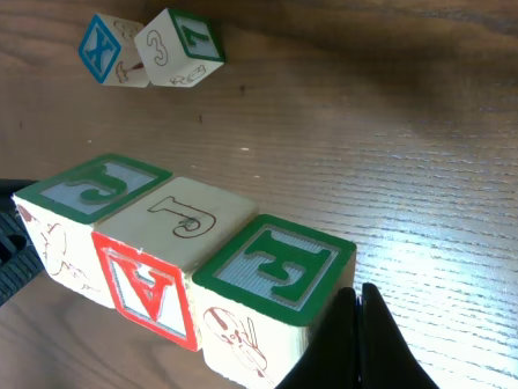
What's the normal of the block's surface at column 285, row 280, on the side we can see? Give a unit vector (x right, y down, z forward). [-0.01, -0.82, -0.57]
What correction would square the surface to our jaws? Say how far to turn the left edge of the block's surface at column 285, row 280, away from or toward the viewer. Turn it away from the viewer by 6 degrees
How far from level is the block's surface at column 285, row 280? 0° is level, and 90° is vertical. 73 degrees
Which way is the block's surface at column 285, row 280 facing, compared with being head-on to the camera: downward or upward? Up
